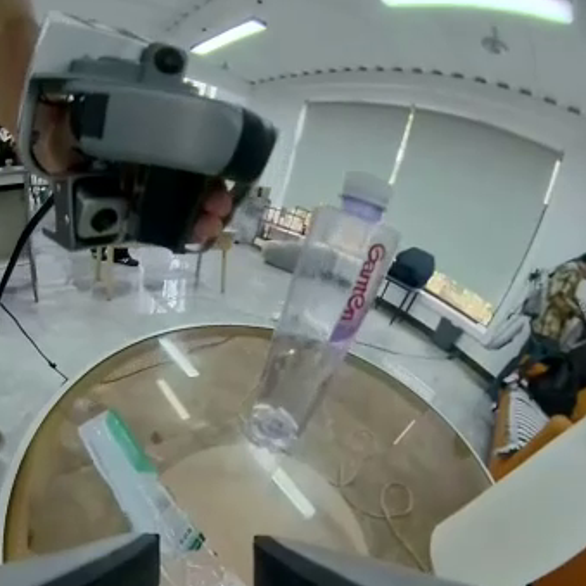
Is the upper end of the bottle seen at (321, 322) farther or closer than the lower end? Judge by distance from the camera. Closer.
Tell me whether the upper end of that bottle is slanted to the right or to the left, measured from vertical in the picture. To the right.
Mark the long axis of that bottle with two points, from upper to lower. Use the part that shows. (376, 176) and (262, 447)
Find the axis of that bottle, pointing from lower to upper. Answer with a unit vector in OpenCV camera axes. x=0.29, y=-0.90, z=-0.32
